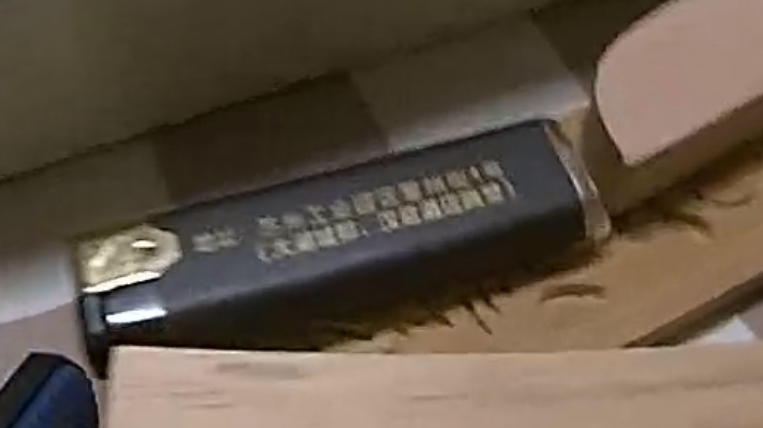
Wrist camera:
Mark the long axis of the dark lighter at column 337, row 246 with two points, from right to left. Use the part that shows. column 597, row 181 and column 76, row 304
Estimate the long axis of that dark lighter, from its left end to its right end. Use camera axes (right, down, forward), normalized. x=0.96, y=-0.23, z=0.14
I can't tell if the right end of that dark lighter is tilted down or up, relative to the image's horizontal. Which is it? up
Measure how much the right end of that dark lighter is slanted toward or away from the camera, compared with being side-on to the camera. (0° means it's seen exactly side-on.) 5 degrees away from the camera
